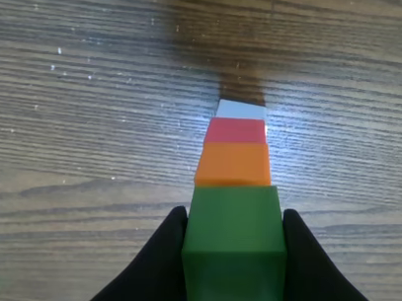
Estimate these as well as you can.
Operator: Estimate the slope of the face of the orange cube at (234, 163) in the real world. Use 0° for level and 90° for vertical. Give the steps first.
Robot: Normal (right, down, forward): [0.01, -0.83, -0.55]
Up: [-0.15, 0.46, -0.87]
Result: 85°.
